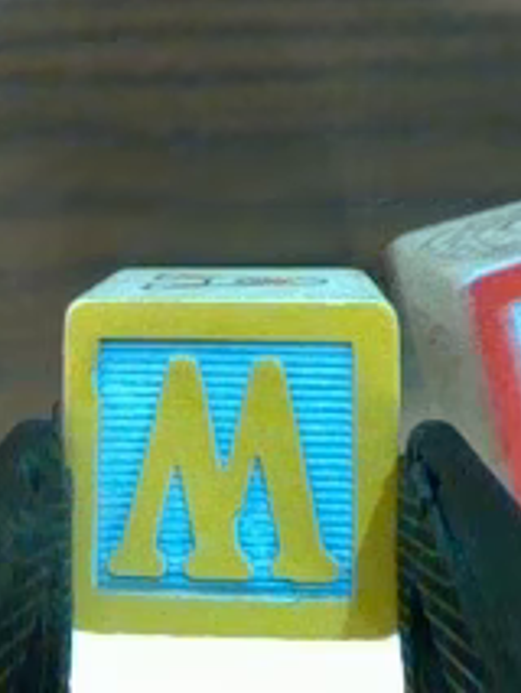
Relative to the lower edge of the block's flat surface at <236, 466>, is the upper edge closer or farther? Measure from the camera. closer
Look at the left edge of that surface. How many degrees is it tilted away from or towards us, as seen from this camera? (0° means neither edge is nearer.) 2 degrees away
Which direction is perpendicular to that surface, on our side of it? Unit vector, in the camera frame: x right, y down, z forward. [-0.02, 0.11, -0.99]
